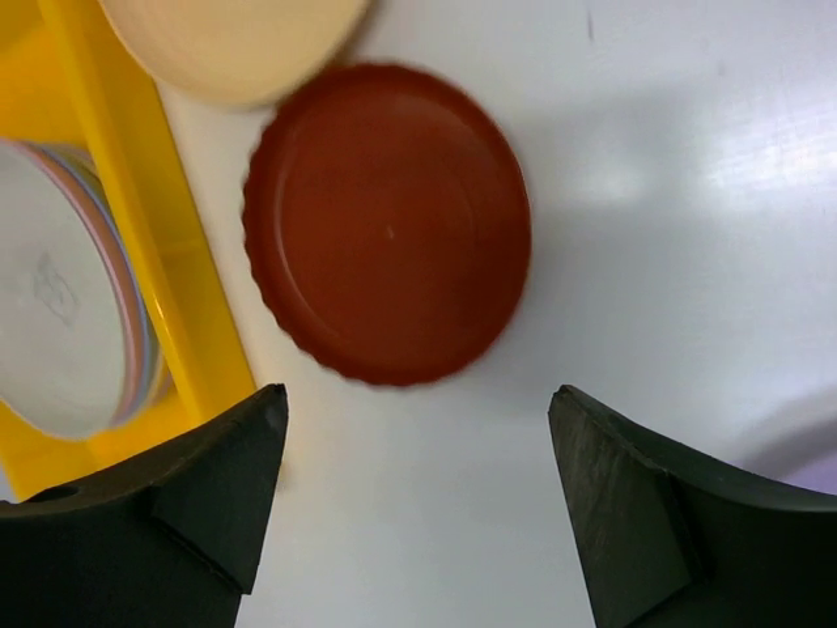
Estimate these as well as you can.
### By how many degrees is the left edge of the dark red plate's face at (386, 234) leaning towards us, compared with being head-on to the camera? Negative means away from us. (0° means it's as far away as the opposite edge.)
-27

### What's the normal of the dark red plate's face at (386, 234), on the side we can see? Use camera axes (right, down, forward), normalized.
[-0.40, 0.25, -0.88]

